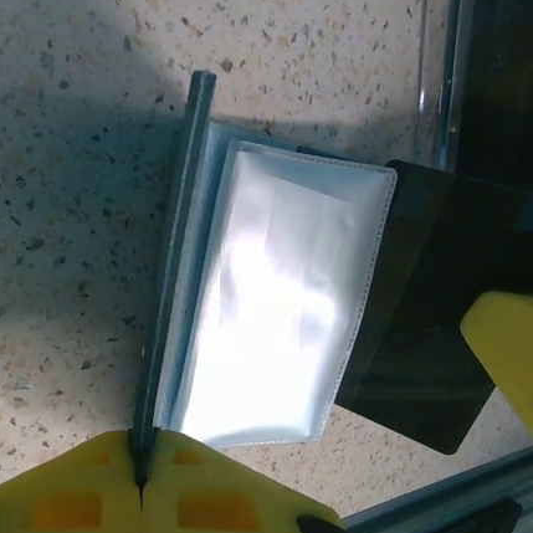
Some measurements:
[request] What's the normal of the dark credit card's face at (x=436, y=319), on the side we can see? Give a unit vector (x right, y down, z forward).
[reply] (-0.16, 0.18, -0.97)
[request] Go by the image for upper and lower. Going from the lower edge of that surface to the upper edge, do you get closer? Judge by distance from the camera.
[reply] yes
